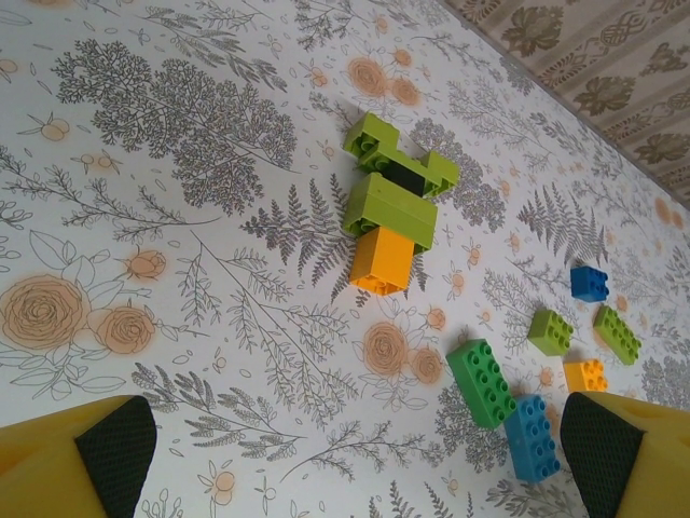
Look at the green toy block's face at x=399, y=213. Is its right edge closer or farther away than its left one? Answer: Farther away.
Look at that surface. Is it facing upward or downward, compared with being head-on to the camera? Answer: Up.
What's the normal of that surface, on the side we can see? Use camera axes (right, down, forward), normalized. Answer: x=0.46, y=-0.22, z=-0.86
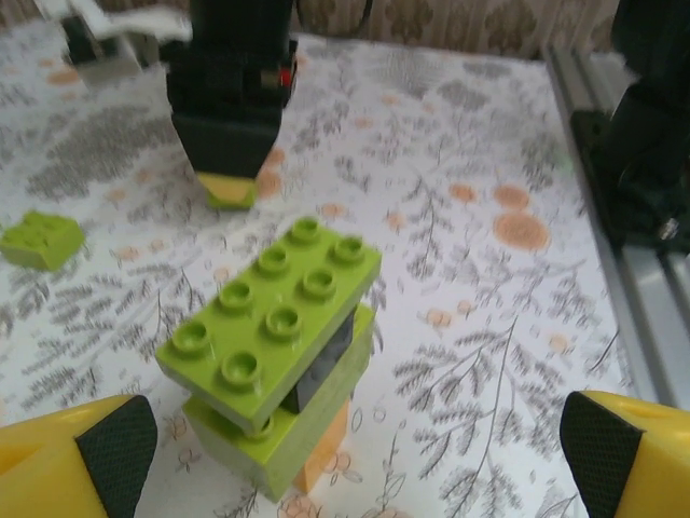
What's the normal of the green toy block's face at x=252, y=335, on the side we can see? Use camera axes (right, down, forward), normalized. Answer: x=0.04, y=-0.69, z=-0.72
